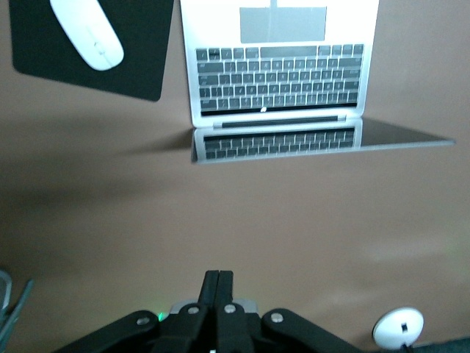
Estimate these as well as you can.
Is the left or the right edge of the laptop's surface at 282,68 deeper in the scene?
Right.
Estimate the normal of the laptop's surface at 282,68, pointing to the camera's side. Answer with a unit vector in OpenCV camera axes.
(0.14, 0.38, -0.92)
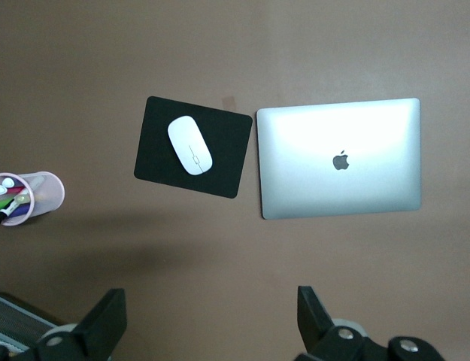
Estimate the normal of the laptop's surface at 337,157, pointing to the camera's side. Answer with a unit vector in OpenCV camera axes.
(-0.02, 0.08, -1.00)
